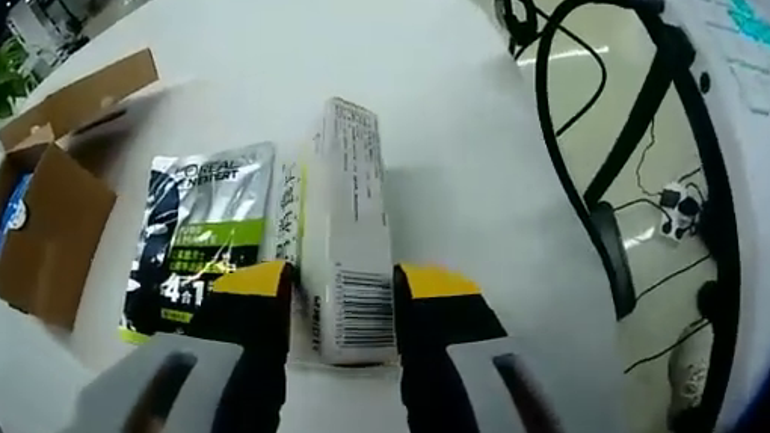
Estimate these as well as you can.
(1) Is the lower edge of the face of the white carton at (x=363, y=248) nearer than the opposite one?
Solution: Yes.
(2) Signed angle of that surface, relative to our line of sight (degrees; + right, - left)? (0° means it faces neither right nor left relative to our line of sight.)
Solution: 29
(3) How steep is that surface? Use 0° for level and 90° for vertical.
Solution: 41°.
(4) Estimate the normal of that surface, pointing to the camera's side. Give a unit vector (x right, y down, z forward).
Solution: [0.50, -0.43, -0.76]
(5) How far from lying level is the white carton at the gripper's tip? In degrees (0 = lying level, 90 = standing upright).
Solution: 2°.
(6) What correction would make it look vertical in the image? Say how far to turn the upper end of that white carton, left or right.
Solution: Turn it right by 1°.
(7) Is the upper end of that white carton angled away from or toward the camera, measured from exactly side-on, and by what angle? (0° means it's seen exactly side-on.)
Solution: Away by 29°.
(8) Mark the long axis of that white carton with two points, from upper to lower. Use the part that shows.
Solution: (x=344, y=98) and (x=351, y=365)
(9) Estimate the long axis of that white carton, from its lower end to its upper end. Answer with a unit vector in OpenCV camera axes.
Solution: [-0.09, -0.89, 0.45]
